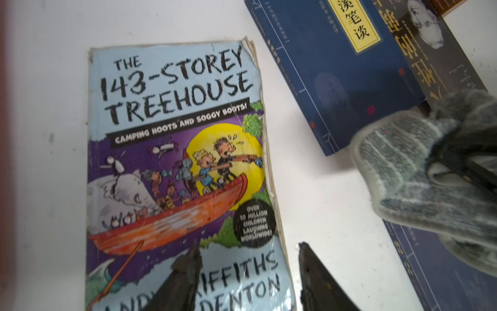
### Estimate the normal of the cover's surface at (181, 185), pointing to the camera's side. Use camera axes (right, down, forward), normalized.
x=0.15, y=-0.17, z=-0.97

